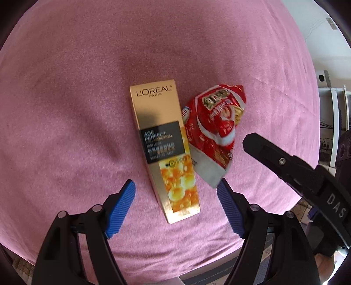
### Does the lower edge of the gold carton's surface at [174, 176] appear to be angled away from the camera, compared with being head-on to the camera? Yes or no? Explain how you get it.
Normal (right, down, forward): [0.30, 0.12, -0.95]
Result: Yes.

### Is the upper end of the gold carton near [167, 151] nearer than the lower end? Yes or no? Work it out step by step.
Ends: upper [154, 80]; lower [182, 220]
Axis, lower to upper (right, down, forward): [-0.17, -0.96, -0.21]
Result: Yes.

